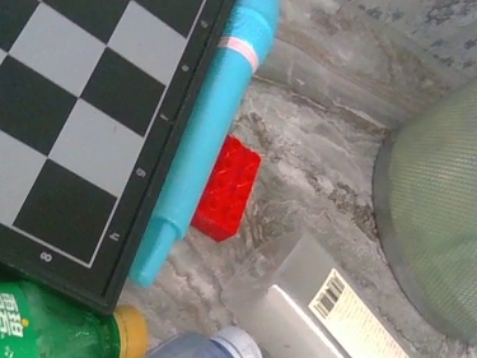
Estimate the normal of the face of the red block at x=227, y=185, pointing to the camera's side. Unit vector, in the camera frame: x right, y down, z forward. x=0.55, y=-0.32, z=-0.77
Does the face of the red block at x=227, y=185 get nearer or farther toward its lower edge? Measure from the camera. nearer
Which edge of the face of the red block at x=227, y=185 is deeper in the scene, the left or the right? right
